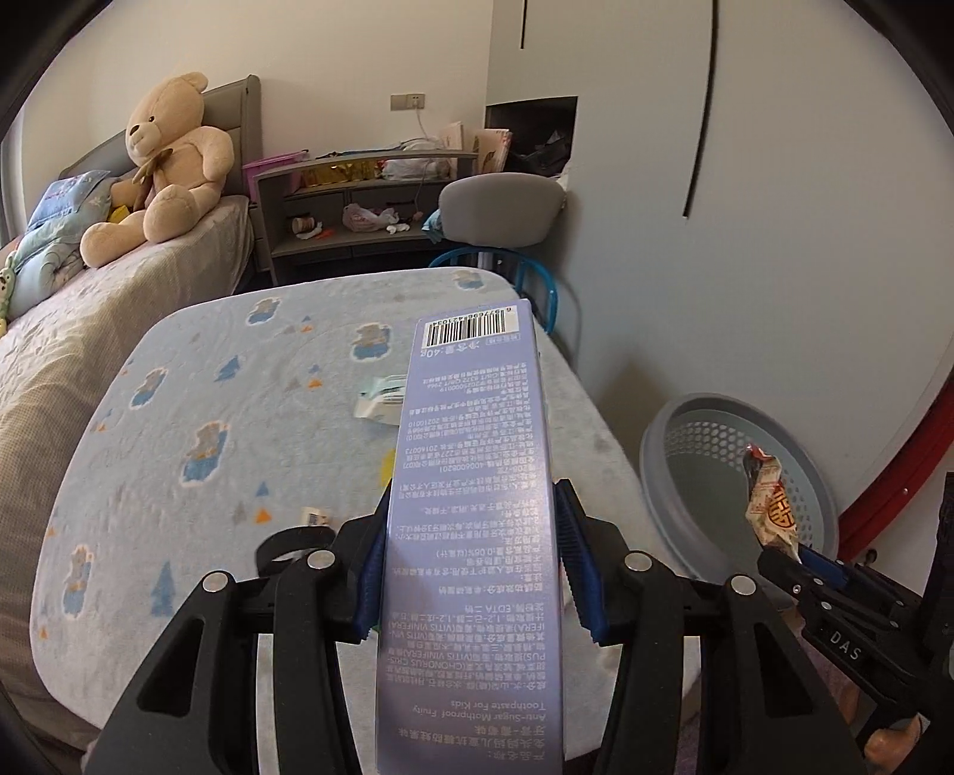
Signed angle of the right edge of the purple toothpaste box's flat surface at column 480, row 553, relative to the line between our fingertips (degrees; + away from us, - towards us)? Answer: -17
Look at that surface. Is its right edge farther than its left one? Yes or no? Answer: no
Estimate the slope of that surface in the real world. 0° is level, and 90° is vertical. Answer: 22 degrees
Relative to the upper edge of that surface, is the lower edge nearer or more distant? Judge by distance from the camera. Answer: nearer
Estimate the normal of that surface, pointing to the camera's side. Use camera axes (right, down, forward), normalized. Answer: [-0.29, -0.60, -0.74]
